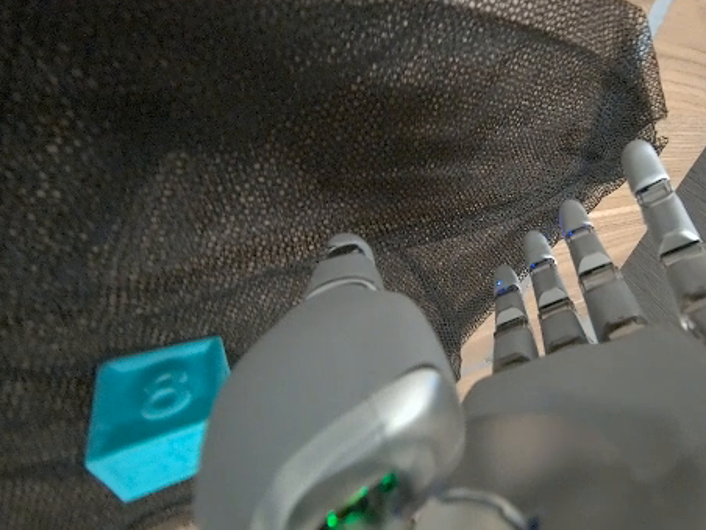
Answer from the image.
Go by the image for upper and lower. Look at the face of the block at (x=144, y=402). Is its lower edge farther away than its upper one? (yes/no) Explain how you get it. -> Normal (right, down, forward): x=0.11, y=-0.72, z=-0.69
Result: no
